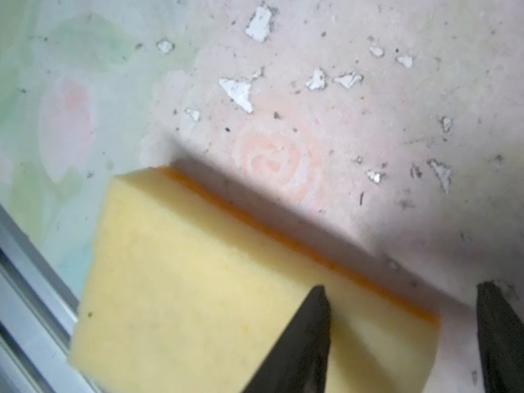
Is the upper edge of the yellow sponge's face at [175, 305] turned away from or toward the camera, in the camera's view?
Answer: Toward the camera
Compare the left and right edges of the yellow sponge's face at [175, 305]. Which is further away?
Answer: The left edge
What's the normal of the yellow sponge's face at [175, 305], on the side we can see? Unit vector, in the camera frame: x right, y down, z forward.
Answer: x=-0.56, y=0.25, z=-0.79
